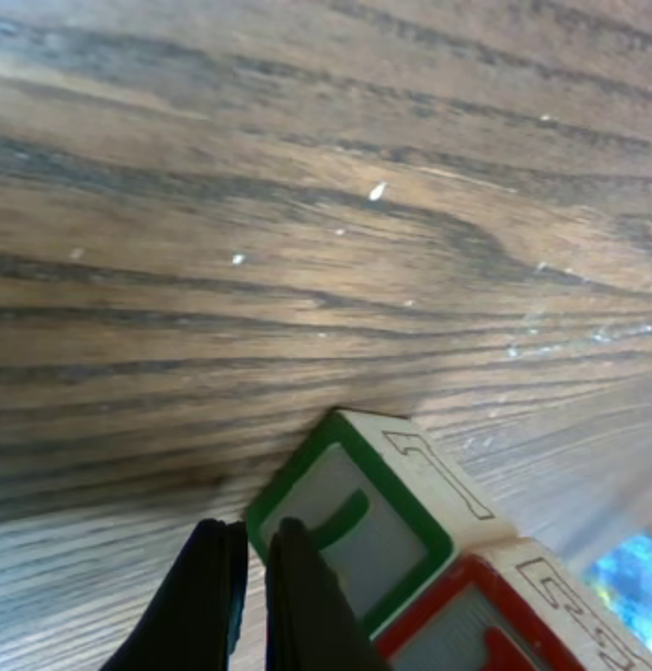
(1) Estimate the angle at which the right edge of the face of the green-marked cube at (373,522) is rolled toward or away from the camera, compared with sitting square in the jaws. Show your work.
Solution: Normal (right, down, forward): (-0.49, -0.27, -0.83)
Line between the fingertips: (0.99, 0.01, 0.15)
Result: 38° toward the camera
